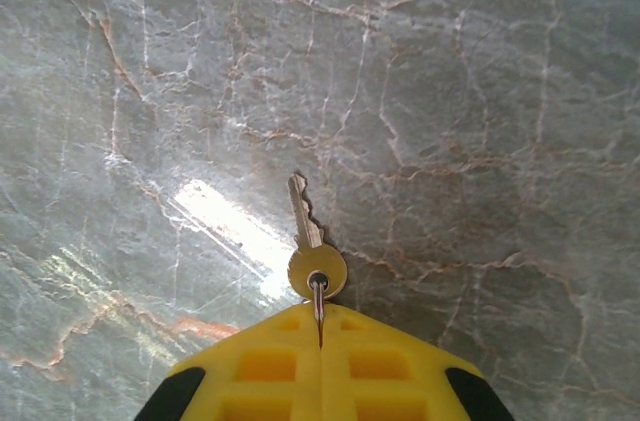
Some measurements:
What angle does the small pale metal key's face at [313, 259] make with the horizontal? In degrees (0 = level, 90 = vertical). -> 4 degrees
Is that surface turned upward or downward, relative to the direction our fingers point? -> up
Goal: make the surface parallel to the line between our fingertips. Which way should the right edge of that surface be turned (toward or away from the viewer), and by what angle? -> turn it 17 degrees away from the viewer
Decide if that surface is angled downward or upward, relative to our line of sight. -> down
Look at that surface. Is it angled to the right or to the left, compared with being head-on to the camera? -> left
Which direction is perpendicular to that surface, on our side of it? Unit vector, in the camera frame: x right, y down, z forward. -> (-0.30, 0.17, -0.94)
